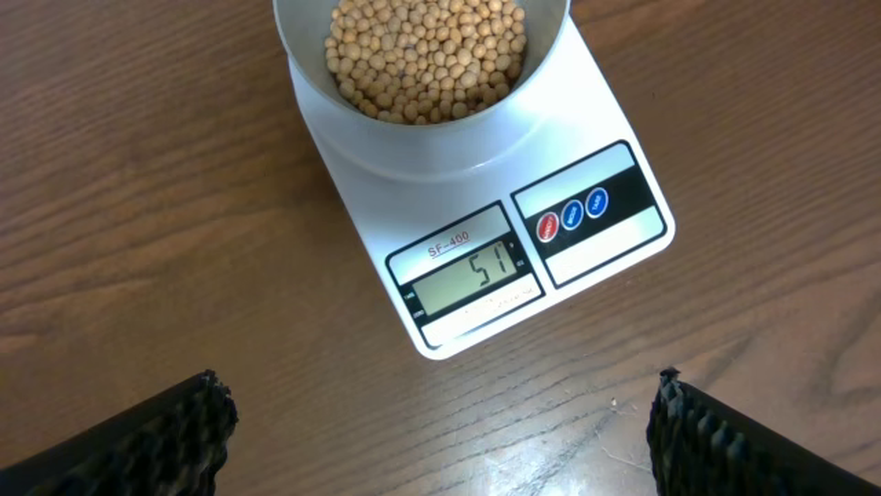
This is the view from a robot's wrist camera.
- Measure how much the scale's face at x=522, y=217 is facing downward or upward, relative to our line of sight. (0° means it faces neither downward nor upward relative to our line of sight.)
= 4° up
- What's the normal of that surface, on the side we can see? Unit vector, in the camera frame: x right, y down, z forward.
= x=0.02, y=0.01, z=-1.00
